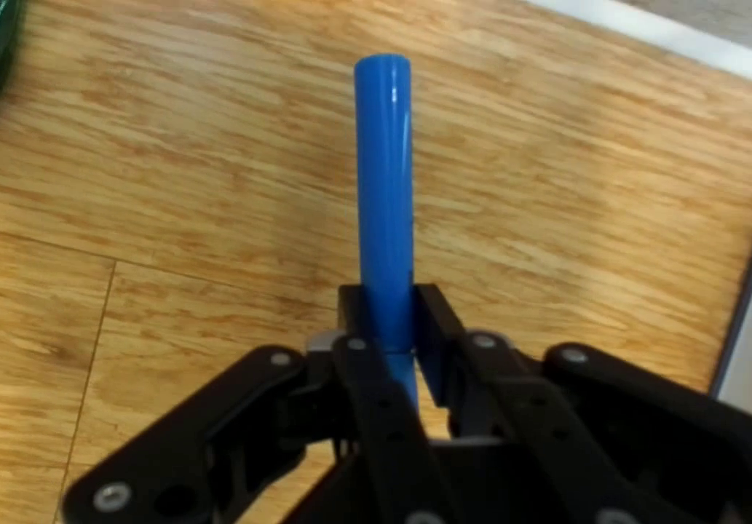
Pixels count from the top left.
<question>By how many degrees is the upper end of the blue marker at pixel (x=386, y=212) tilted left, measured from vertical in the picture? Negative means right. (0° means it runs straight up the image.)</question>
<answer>2</answer>
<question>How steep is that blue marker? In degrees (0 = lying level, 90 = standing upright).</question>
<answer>1 degree</answer>
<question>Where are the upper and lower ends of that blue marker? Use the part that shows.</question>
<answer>(x=381, y=54) and (x=390, y=363)</answer>
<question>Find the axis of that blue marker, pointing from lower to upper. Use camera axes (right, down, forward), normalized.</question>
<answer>x=-0.03, y=-1.00, z=-0.06</answer>
